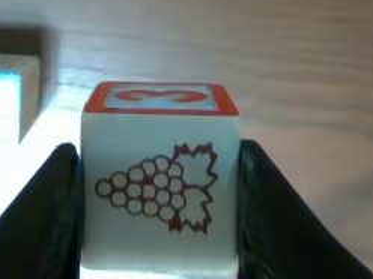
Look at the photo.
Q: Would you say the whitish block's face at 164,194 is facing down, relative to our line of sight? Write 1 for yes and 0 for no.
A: 1
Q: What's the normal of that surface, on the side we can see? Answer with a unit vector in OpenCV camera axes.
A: x=0.02, y=0.24, z=-0.97
